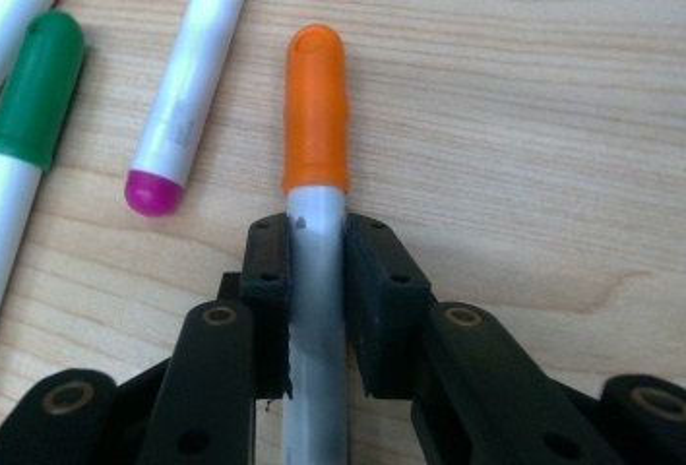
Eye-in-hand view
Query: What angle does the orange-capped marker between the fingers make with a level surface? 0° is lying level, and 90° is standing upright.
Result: 1 degree
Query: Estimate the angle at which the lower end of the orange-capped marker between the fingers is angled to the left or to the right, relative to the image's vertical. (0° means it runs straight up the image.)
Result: To the left by 2 degrees
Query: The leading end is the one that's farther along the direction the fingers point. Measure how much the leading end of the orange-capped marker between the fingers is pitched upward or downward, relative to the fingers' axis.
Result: Upward by 61 degrees
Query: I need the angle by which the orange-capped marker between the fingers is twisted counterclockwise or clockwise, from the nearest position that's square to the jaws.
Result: Clockwise by 3 degrees
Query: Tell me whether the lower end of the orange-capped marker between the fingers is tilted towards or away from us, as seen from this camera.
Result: Towards us
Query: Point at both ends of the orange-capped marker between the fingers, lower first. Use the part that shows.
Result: [314, 190] and [319, 24]
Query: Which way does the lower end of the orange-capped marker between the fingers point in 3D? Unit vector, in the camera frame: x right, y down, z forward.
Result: [-0.02, 0.98, -0.19]
